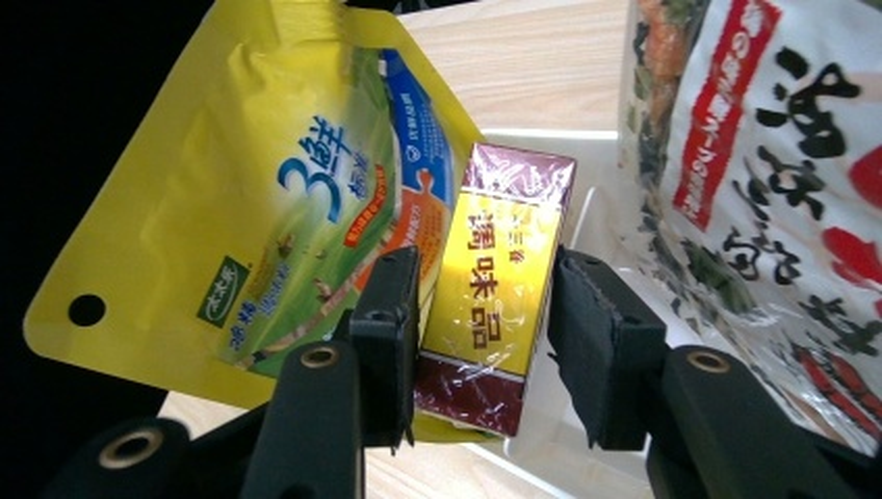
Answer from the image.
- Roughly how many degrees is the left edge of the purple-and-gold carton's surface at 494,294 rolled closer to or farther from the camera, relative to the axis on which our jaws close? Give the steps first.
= Normal (right, down, forward): (-0.20, -0.22, -0.96)
Line between the fingertips: (1.00, 0.01, 0.01)
Result: farther by 12 deg
